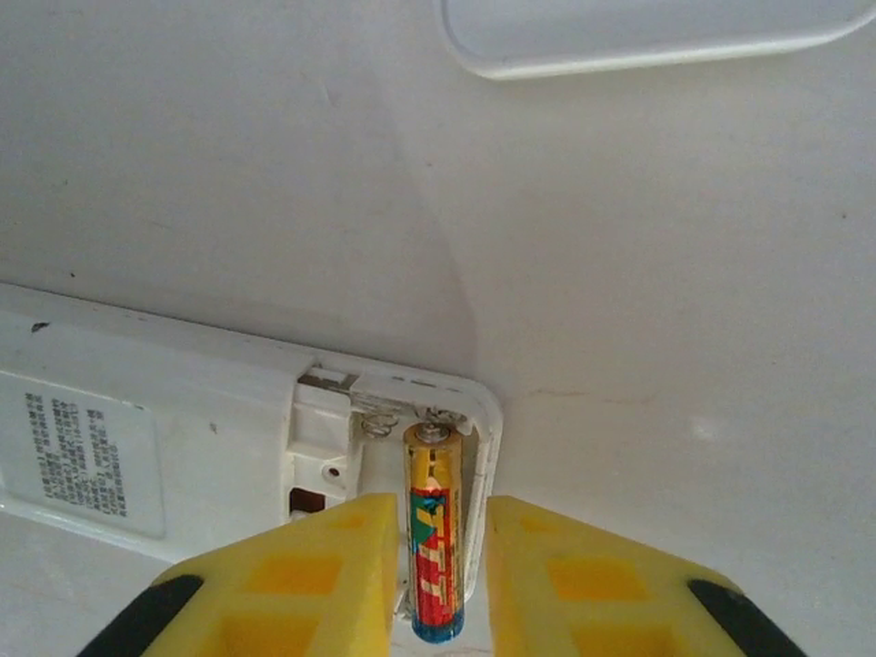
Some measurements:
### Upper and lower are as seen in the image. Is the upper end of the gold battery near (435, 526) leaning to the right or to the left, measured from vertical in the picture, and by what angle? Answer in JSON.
{"direction": "left", "degrees": 1}

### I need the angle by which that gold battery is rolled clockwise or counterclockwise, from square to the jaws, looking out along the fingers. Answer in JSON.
{"direction": "CCW", "degrees": 1}

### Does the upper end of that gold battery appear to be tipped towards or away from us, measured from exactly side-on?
Towards.

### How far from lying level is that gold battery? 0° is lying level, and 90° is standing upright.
2°.

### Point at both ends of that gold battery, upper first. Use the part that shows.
(433, 423) and (437, 642)

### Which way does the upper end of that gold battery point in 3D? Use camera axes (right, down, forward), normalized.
[-0.01, -0.96, -0.29]

